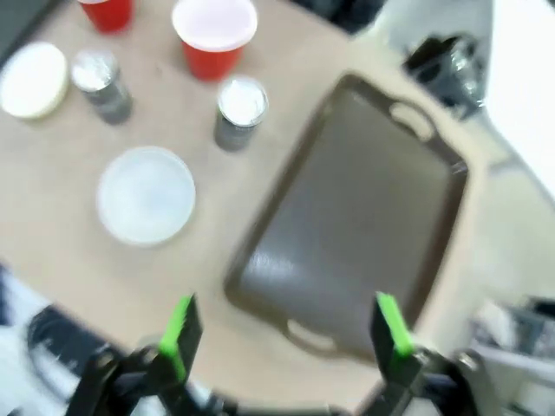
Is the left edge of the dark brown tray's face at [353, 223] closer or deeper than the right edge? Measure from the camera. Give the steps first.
Normal (right, down, forward): (0.21, -0.10, -0.97)
Result: Closer
